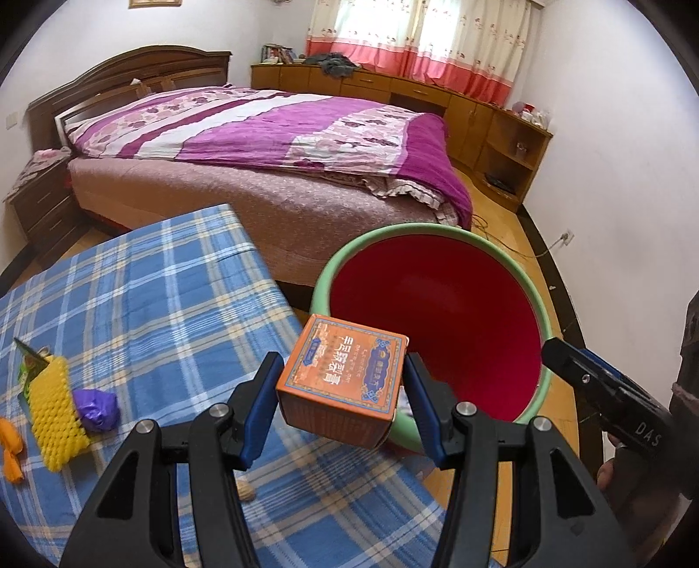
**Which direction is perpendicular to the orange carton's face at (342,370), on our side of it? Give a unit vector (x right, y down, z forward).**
x=0.06, y=-0.76, z=-0.65

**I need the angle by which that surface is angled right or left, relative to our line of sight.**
Right by 3 degrees

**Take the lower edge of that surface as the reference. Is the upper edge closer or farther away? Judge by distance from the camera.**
Farther away

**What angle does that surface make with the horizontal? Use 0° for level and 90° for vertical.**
7 degrees

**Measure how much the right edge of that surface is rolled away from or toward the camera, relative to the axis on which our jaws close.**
Away from the camera by 2 degrees

